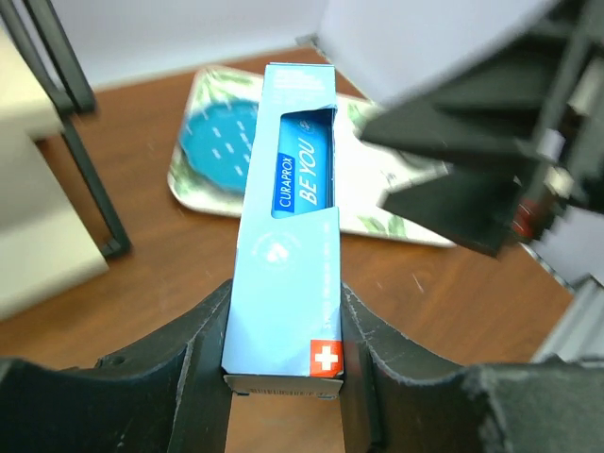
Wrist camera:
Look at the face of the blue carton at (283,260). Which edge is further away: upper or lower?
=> the upper edge
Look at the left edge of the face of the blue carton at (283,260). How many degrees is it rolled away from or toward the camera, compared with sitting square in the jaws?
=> toward the camera by 1 degree
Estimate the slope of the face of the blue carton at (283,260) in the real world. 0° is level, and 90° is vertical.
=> 13 degrees
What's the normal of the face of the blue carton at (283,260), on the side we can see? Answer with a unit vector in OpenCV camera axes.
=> (0.03, -0.57, -0.82)
